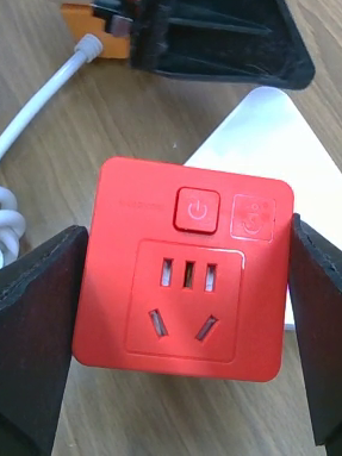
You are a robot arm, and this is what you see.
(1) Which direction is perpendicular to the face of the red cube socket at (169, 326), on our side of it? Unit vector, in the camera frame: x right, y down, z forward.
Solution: [0.04, -0.13, -0.99]
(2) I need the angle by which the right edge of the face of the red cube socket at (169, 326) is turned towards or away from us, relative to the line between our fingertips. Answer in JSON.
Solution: {"direction": "away", "degrees": 7}
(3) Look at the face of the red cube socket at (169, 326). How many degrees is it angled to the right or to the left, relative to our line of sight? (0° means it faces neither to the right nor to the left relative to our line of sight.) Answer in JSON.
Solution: {"direction": "right", "degrees": 2}
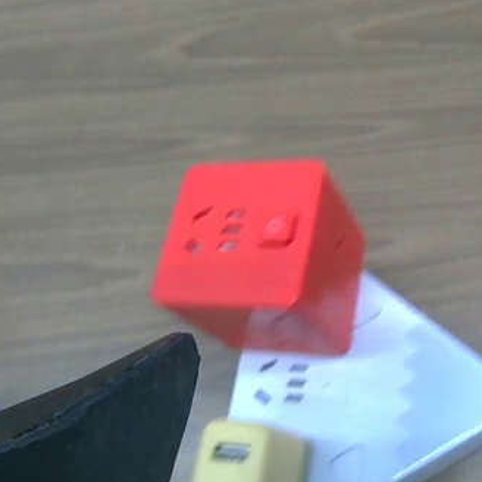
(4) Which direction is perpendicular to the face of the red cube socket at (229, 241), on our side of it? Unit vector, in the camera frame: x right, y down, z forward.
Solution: [-0.43, -0.46, -0.78]
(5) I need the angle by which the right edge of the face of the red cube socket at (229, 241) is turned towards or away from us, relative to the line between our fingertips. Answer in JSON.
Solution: {"direction": "towards", "degrees": 12}
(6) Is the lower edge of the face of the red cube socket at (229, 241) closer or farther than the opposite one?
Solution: Closer.
